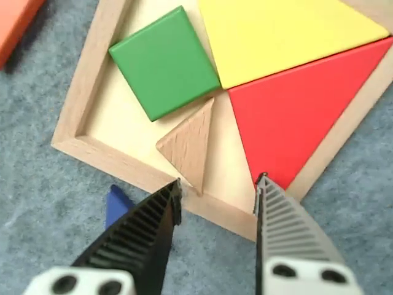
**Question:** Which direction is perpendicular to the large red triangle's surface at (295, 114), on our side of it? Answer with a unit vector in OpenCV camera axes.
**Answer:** x=-0.03, y=0.36, z=-0.93

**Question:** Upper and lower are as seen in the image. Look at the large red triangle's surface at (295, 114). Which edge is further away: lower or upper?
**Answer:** lower

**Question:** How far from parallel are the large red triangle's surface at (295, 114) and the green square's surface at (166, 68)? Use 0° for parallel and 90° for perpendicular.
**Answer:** 1 degree

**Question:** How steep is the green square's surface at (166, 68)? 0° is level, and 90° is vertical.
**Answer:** 1 degree

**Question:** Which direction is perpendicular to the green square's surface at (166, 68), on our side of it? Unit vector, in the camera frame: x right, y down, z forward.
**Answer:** x=-0.04, y=0.35, z=-0.94

